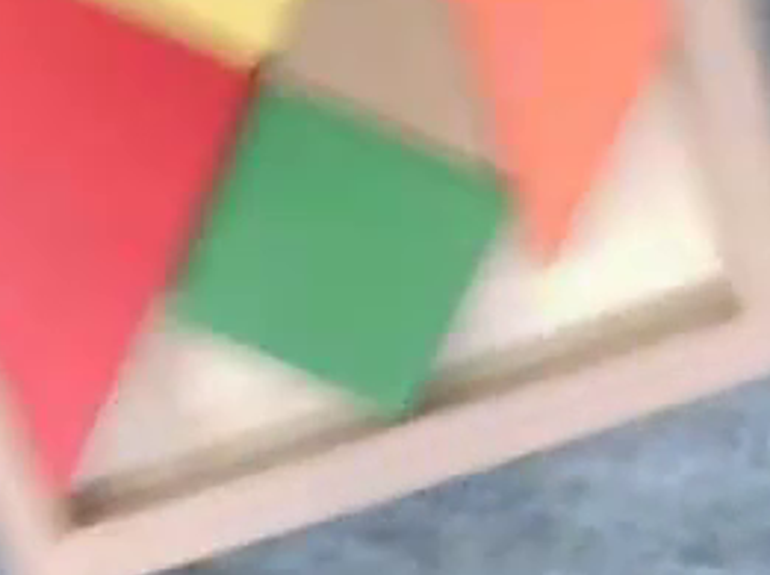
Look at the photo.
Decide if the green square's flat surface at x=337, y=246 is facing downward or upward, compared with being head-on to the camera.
Down.
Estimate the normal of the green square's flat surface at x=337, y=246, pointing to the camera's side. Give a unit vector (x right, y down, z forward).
x=0.10, y=0.29, z=-0.95
